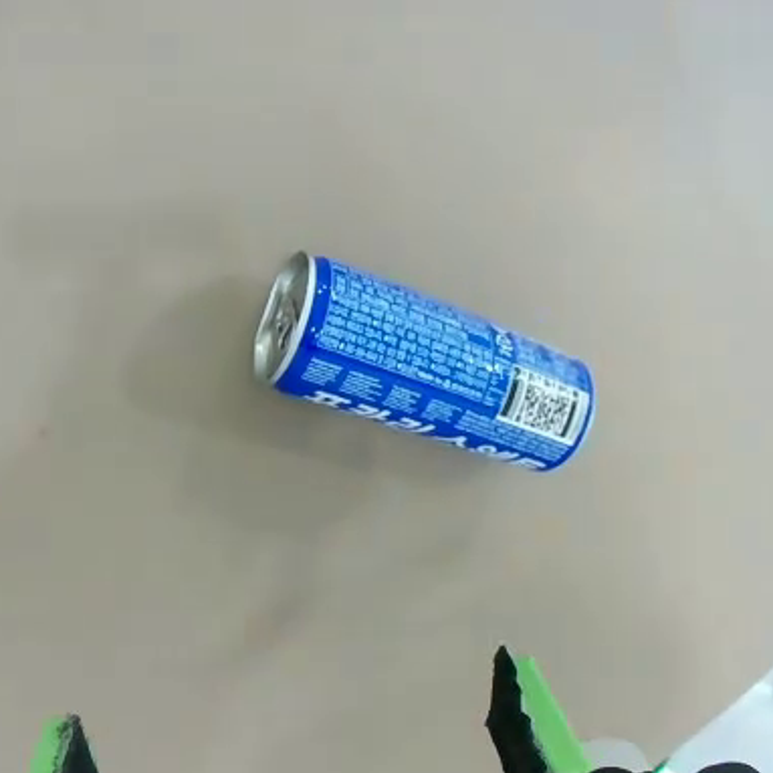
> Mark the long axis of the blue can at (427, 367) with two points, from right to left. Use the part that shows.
(588, 430) and (264, 311)
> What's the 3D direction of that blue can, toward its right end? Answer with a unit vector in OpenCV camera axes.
(0.87, 0.29, 0.40)
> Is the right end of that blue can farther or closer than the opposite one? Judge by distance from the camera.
Farther
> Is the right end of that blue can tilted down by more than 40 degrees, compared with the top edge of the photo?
No
